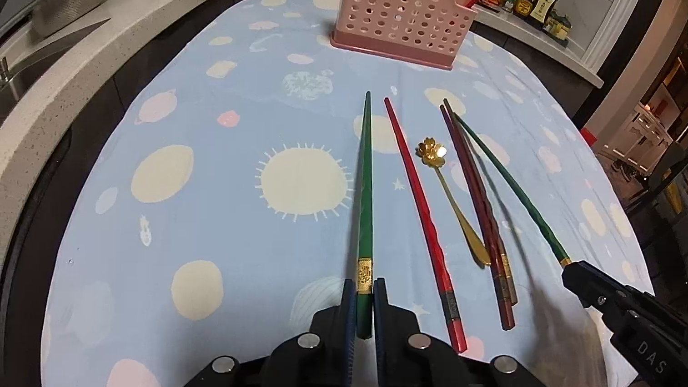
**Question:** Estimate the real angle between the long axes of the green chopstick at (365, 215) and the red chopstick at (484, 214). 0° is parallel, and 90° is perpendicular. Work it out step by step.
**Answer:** Ends: upper (366, 91); lower (364, 338)
Axis, lower to upper (right, down, forward): (0.06, -0.66, 0.74)
Other ends: upper (444, 103); lower (510, 329)
Other axis, lower to upper: (0.02, -0.78, 0.62)
Result: 10°

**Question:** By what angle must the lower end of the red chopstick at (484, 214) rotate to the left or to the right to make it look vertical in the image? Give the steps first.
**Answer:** Ends: lower (510, 329); upper (444, 103)
Result: turn it 16° left

